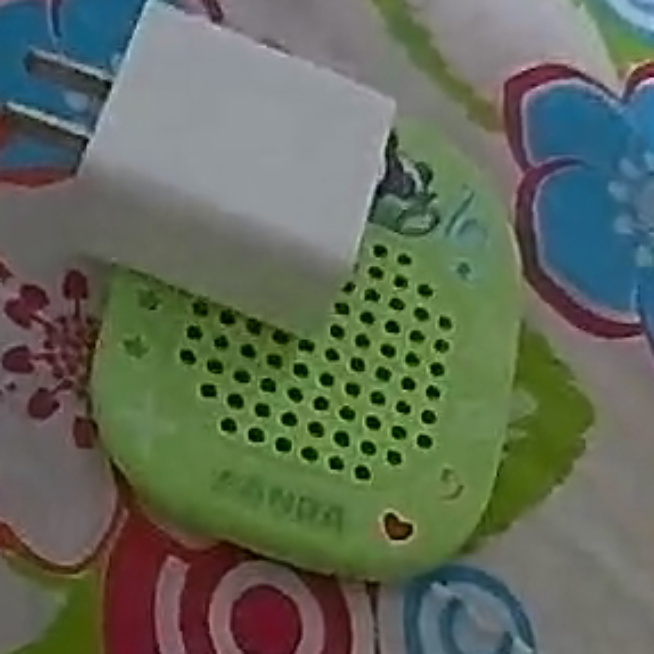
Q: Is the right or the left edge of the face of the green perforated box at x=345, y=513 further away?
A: Right
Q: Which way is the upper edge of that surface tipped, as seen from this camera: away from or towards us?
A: Away
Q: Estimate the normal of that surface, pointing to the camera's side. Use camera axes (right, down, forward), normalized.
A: x=0.32, y=-0.45, z=-0.83
